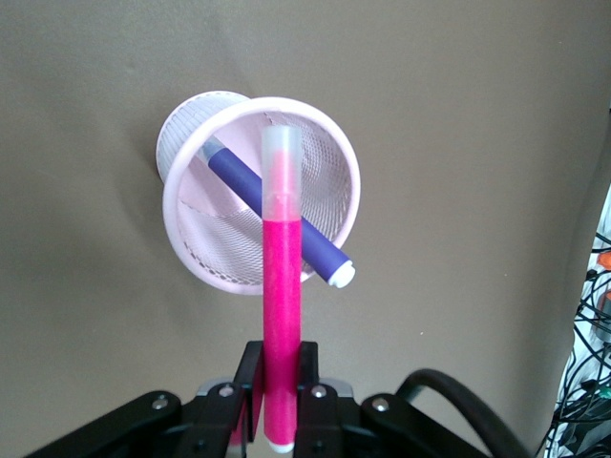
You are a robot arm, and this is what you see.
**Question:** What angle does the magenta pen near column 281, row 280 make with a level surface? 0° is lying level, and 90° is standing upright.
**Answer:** 19°

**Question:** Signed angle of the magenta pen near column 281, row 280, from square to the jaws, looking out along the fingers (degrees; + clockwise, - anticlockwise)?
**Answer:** 1

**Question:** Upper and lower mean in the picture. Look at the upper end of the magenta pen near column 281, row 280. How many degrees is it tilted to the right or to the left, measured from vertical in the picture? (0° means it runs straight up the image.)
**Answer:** 0°

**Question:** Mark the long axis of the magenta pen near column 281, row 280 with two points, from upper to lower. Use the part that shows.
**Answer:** column 282, row 126 and column 280, row 452

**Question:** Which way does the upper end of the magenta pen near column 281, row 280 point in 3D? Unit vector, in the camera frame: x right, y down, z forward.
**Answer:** [0.01, -1.00, -0.06]

